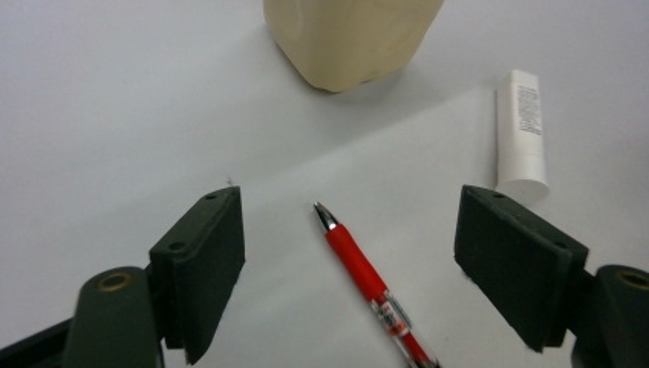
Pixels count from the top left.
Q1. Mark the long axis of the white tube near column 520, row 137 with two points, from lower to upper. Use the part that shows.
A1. column 523, row 203 and column 517, row 70

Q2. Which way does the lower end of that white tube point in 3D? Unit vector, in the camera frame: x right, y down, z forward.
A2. x=-0.25, y=0.85, z=-0.47

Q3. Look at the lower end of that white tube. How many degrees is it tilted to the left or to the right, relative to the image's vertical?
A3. 2 degrees to the right.

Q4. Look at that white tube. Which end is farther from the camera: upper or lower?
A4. The upper end.

